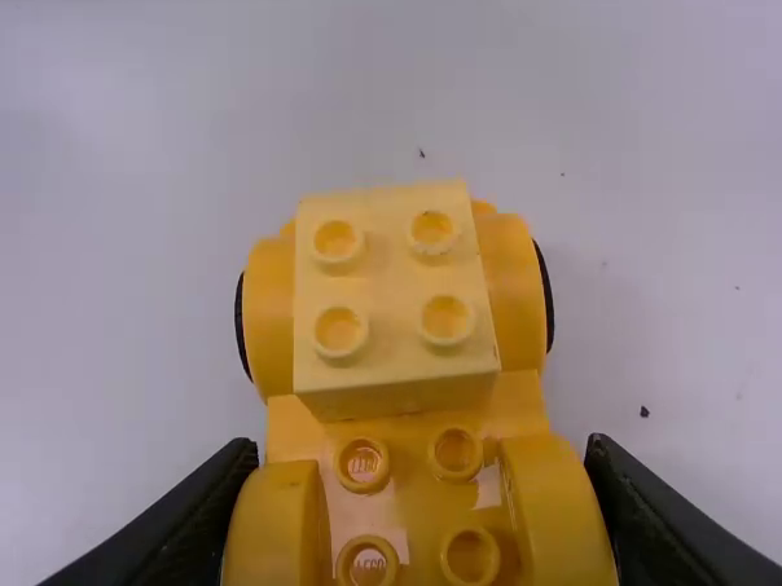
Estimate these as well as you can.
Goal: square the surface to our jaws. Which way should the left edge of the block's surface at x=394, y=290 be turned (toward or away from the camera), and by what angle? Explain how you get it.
Normal (right, down, forward): (-0.09, -0.40, -0.91)
Line between the fingertips: (1.00, -0.01, -0.06)
Result: Turn it toward the camera by 2 deg

